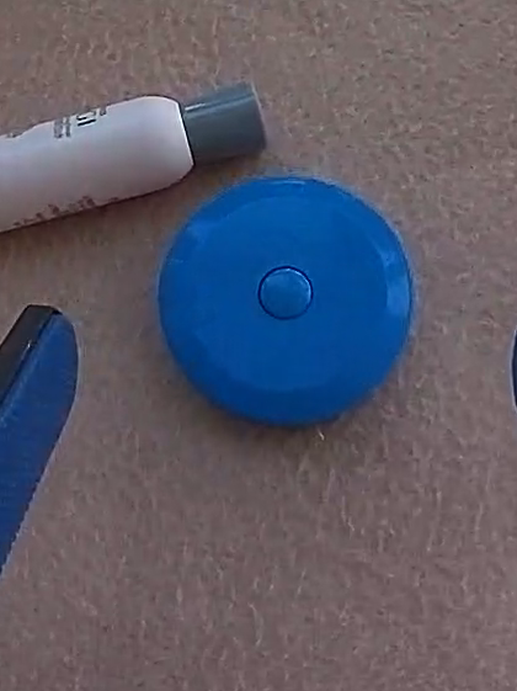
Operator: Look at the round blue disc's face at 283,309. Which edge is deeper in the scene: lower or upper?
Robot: The upper edge.
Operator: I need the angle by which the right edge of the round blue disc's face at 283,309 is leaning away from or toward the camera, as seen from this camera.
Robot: Toward the camera by 2°.
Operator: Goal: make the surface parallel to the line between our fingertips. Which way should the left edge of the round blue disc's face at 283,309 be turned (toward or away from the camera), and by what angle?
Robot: Turn it toward the camera by 2°.
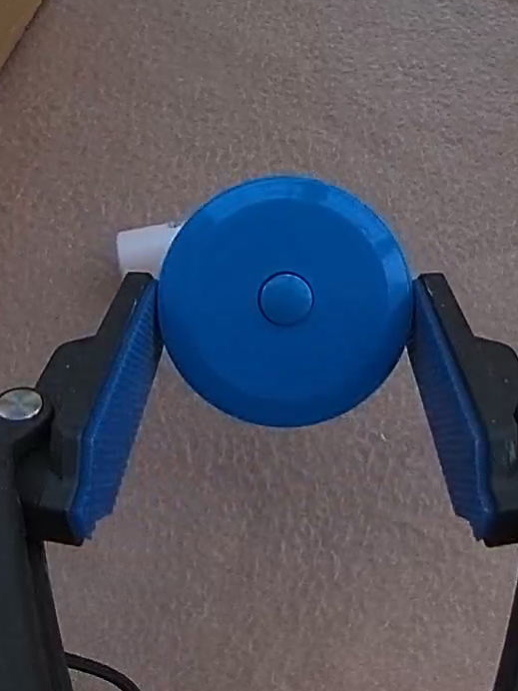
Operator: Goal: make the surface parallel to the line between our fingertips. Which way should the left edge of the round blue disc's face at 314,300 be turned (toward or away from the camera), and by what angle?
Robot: 0°.
